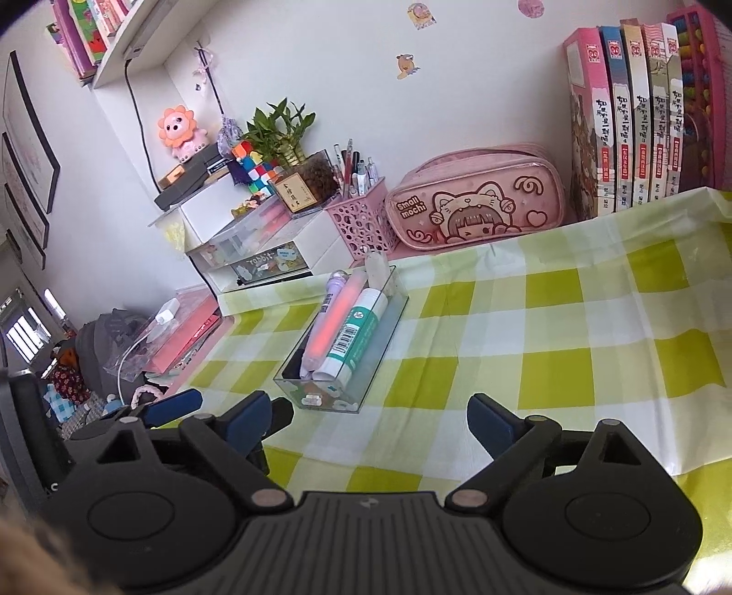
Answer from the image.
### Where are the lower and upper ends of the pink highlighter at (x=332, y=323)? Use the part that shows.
(x=301, y=376) and (x=363, y=270)

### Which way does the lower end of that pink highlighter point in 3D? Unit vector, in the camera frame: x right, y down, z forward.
(-0.33, 0.62, -0.71)

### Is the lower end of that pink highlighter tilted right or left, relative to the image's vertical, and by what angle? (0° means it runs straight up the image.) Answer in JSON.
{"direction": "left", "degrees": 30}

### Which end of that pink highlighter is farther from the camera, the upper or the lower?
upper

